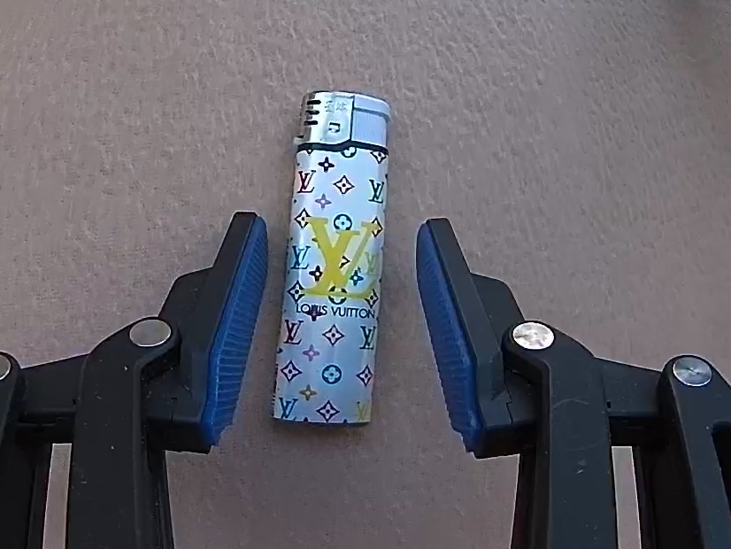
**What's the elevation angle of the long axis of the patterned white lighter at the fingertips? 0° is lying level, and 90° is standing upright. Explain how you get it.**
Ends: upper (348, 92); lower (322, 424)
Axis, lower to upper (right, down, forward): [0.06, -0.99, 0.09]
Up: [0.31, -0.09, -0.95]
Result: 1°

